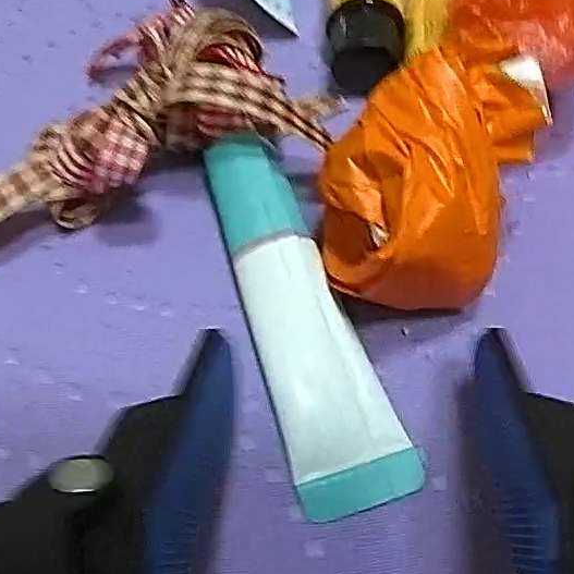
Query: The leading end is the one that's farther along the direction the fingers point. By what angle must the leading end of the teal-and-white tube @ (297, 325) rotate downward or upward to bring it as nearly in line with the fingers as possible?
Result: turn it 42 degrees down
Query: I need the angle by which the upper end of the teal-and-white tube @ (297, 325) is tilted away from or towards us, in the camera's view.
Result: 23 degrees away
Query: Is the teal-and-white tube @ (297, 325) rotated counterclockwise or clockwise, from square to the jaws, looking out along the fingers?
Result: CCW
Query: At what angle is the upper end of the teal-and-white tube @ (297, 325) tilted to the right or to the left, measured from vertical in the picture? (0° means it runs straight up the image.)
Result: 21 degrees left
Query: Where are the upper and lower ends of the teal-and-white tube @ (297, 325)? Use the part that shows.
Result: (230, 137) and (371, 510)
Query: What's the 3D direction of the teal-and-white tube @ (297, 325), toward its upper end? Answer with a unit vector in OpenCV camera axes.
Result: (-0.32, -0.86, 0.41)
